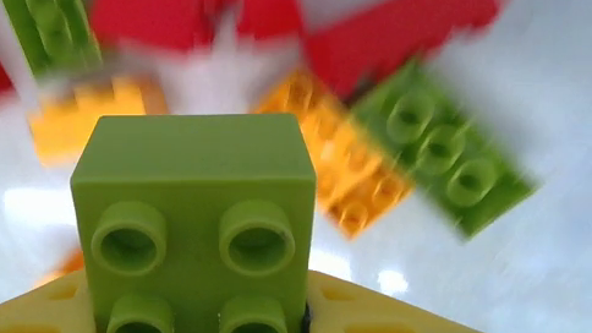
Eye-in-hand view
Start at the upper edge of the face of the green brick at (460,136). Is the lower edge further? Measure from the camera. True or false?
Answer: True
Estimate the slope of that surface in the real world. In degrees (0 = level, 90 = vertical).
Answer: 1°
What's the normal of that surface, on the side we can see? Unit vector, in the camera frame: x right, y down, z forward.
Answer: [0.01, 0.27, -0.96]
